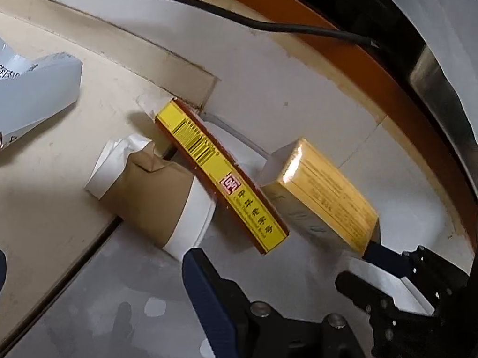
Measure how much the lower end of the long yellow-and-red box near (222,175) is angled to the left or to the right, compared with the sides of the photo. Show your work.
Ends: lower (277,246); upper (162,107)
Result: Right by 40 degrees
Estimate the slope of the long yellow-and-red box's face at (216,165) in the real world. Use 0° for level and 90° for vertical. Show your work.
Normal (right, down, forward): (-0.04, 0.00, -1.00)
Up: (0.51, -0.56, -0.66)
Result: 51 degrees
